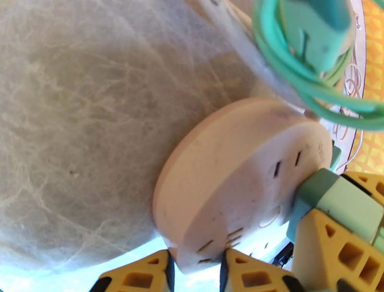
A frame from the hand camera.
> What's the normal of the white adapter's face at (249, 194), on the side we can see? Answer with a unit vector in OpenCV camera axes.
(0.42, 0.42, -0.80)
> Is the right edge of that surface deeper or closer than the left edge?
Deeper
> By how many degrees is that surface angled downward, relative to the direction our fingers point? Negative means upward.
2
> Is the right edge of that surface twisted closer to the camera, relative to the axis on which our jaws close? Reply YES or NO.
NO
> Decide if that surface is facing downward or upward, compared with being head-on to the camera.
Down
